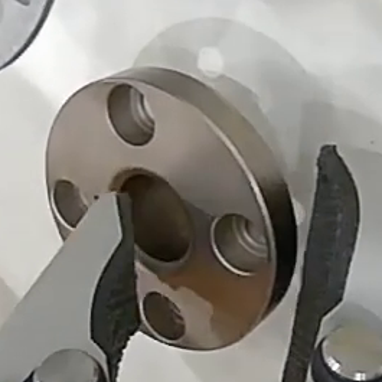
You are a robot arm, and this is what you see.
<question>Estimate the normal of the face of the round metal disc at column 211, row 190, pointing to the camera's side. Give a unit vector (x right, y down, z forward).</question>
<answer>[-0.57, 0.34, -0.75]</answer>
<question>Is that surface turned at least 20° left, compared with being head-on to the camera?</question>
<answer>yes</answer>
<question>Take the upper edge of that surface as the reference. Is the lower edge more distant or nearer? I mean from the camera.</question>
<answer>more distant</answer>
